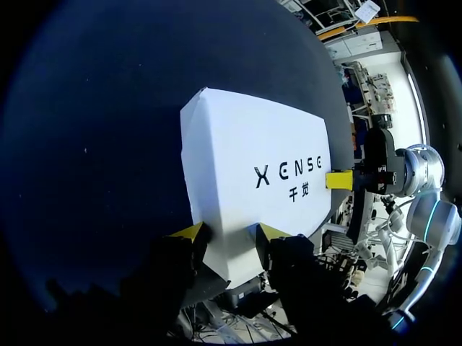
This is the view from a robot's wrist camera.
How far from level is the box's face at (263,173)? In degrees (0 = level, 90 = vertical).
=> 1 deg
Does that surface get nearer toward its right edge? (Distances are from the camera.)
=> Nope
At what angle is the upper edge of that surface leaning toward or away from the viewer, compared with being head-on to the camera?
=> 3 deg toward
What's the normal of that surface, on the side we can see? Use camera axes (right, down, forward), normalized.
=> (0.55, 0.04, -0.84)
